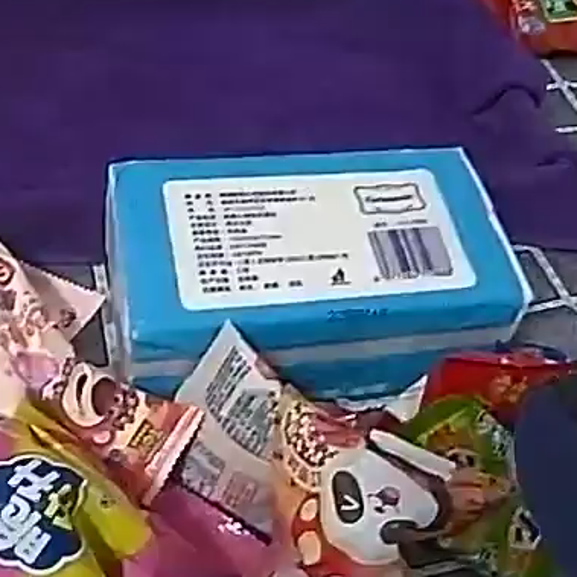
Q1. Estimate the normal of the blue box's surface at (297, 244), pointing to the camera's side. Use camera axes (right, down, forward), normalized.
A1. (0.16, -0.61, -0.77)

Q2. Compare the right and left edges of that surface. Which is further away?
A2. the right edge

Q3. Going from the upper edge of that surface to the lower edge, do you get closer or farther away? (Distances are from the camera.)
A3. closer

